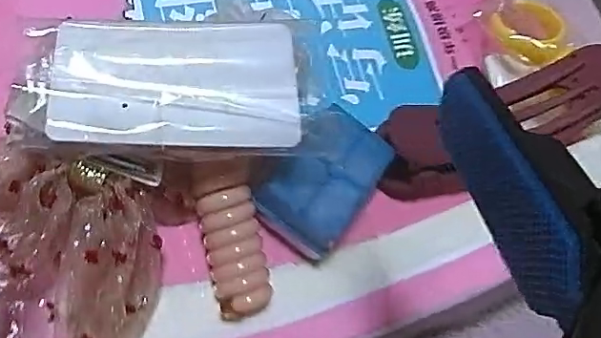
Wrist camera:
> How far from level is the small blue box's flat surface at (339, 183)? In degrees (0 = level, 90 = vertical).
2°.
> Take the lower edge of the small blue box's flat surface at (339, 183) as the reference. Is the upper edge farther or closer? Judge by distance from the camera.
Farther.
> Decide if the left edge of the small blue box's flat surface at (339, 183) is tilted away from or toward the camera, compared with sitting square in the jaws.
Toward the camera.
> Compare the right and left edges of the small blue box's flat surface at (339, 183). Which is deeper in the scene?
The right edge.
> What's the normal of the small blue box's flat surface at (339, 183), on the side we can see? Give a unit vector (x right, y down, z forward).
x=0.34, y=-0.29, z=-0.89
